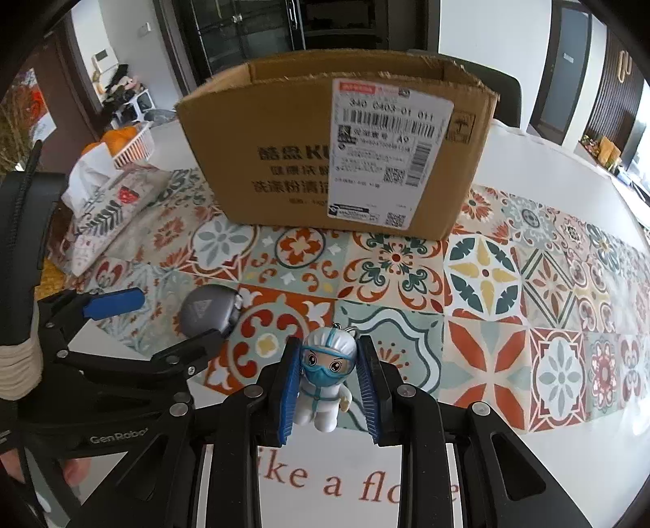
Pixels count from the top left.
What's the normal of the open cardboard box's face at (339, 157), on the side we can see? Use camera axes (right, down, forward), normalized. [-0.19, 0.83, -0.53]
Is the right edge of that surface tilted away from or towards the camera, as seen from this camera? towards
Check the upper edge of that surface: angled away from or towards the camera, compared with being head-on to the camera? towards
